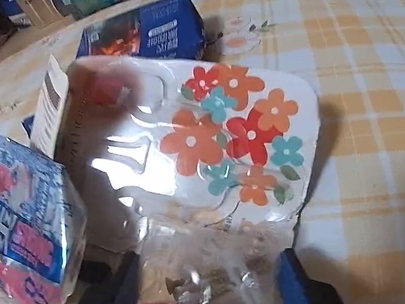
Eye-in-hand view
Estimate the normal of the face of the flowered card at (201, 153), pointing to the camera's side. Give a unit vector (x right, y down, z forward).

[-0.24, -0.12, -0.96]

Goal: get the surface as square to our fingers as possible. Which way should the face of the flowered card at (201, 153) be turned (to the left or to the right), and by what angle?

Turn it right by 13 degrees

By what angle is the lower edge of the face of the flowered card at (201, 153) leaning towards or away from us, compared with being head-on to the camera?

Towards by 7 degrees

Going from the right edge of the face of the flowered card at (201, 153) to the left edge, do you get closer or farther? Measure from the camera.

Farther

